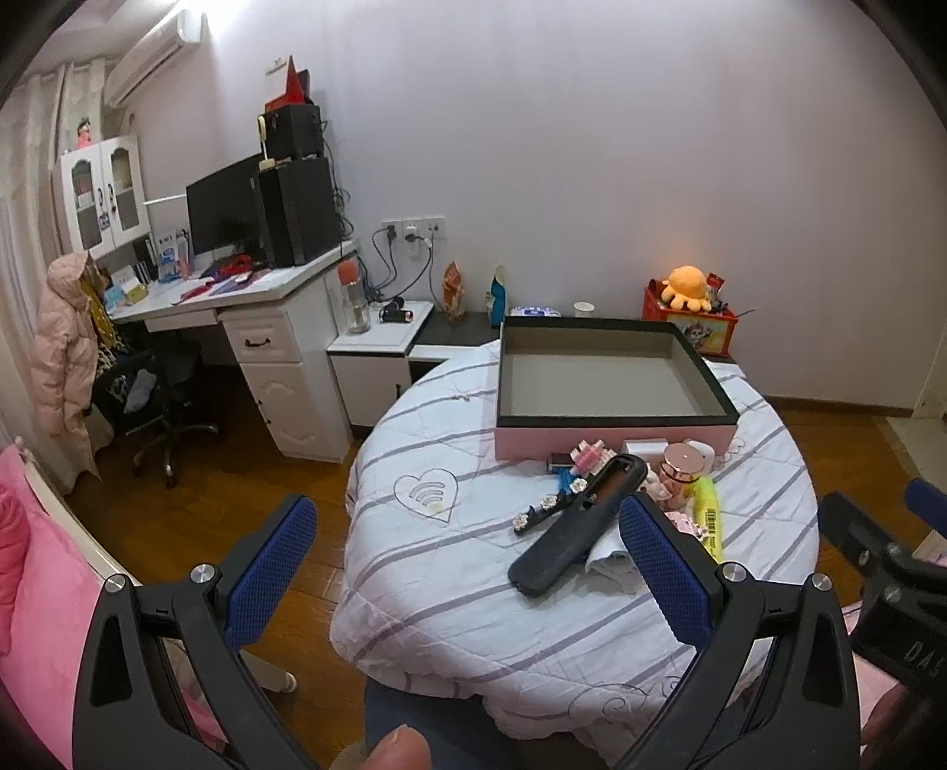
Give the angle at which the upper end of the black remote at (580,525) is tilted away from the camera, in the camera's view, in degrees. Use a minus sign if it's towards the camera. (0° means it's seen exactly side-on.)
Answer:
13
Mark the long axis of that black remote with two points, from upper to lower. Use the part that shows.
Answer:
(637,455) and (519,590)
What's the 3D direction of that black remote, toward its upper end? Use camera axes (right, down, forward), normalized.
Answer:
x=0.70, y=-0.65, z=0.28
